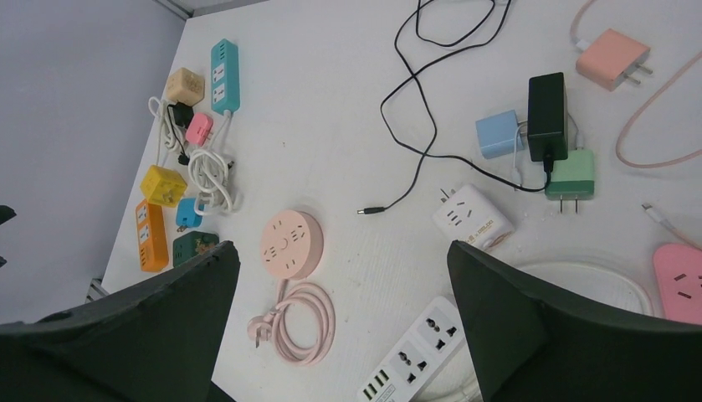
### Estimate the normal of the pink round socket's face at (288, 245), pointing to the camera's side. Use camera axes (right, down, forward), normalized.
x=-0.55, y=-0.21, z=-0.81

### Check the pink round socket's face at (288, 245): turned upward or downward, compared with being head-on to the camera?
upward

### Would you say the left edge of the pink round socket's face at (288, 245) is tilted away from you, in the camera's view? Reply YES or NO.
YES

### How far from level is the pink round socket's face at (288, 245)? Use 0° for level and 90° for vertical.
0 deg

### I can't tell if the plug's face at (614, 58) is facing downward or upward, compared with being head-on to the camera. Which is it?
upward

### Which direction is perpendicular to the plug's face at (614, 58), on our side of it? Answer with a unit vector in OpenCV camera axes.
x=-0.52, y=-0.18, z=-0.83

